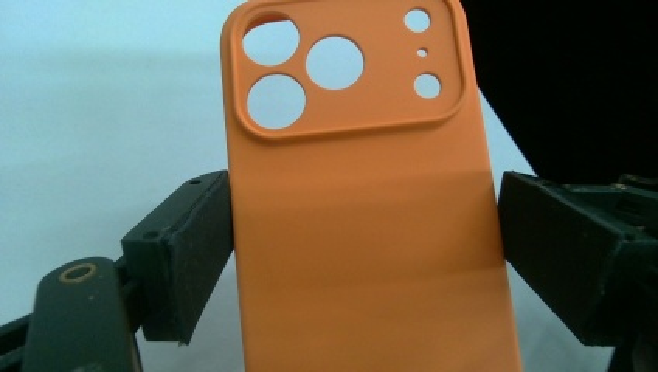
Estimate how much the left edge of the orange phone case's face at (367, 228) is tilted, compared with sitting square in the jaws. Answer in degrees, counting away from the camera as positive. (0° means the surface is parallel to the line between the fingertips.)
1
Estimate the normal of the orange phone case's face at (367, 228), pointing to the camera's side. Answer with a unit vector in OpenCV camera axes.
x=-0.01, y=-0.10, z=-0.99
